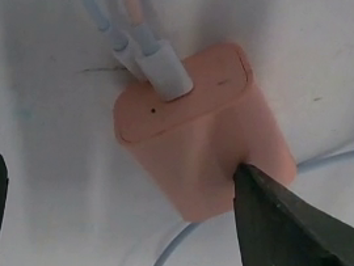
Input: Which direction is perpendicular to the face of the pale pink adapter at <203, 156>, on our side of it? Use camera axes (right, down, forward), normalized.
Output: [0.13, 0.67, -0.73]
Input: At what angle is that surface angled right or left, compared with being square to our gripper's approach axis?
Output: 5° right
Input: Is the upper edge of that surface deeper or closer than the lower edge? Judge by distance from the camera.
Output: closer
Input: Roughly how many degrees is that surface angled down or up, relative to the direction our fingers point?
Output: 11° up
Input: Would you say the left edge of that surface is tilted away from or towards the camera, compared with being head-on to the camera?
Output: towards the camera
